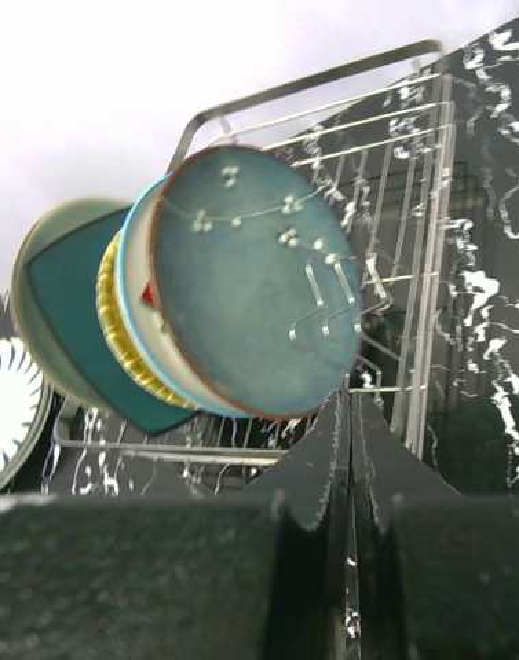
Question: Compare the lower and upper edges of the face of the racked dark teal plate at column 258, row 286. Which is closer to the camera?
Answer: lower

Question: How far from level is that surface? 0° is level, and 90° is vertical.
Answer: 74 degrees

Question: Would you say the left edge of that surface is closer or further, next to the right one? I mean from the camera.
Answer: closer

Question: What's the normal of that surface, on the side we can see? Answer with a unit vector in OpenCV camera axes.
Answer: x=0.63, y=-0.20, z=-0.75

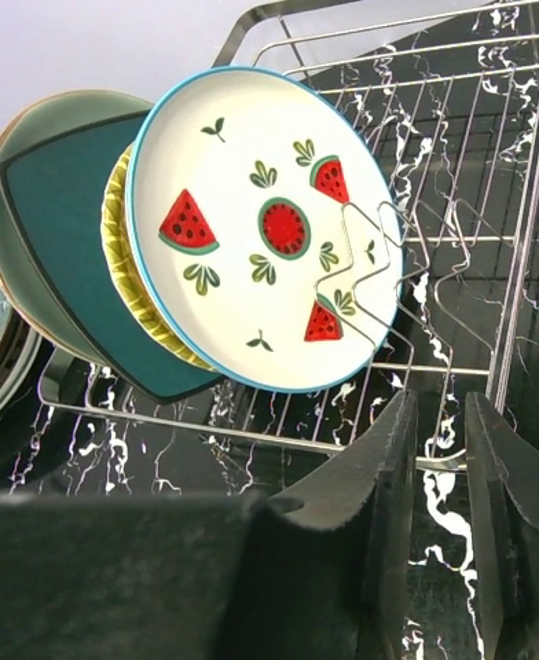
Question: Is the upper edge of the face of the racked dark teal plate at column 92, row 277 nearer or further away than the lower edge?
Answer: further away

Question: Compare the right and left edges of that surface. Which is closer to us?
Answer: left

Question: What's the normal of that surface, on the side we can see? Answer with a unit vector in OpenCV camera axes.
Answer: x=0.45, y=-0.14, z=-0.88

